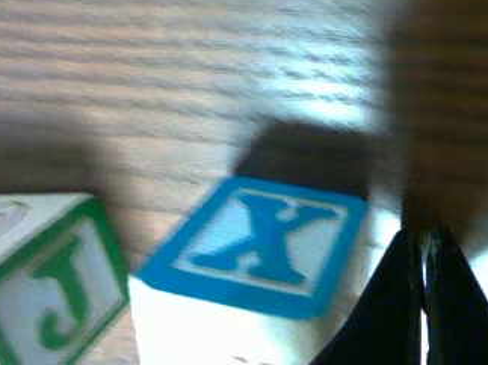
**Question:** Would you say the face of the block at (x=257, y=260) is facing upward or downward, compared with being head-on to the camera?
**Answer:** Upward

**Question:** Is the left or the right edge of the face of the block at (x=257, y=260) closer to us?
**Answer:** The right edge

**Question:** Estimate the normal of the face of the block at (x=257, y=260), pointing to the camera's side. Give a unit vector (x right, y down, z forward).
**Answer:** (-0.14, -0.77, -0.63)

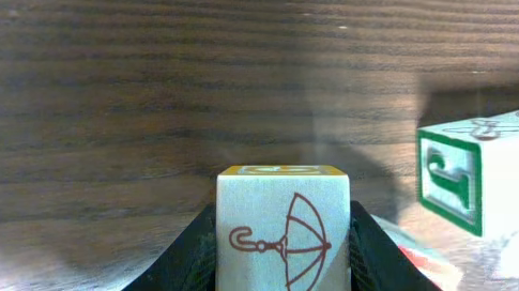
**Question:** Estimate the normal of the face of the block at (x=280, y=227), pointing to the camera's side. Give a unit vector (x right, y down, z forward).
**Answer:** (-0.03, -0.01, -1.00)

